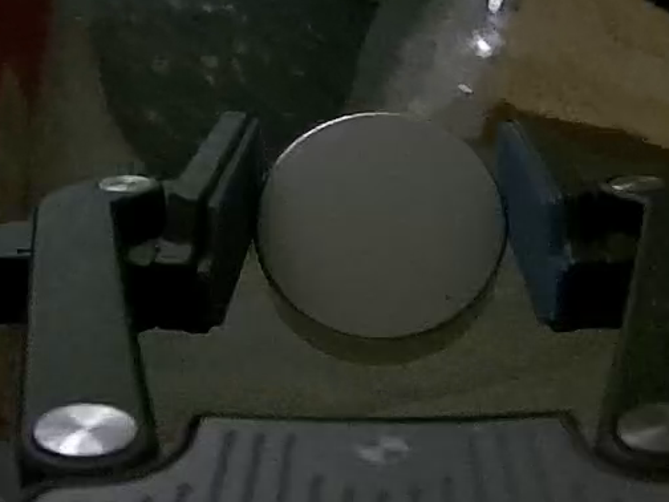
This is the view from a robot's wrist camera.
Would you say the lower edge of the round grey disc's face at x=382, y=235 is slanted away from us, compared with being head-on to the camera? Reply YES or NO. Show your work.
Normal (right, down, forward): [-0.04, -0.24, -0.97]
Result: NO
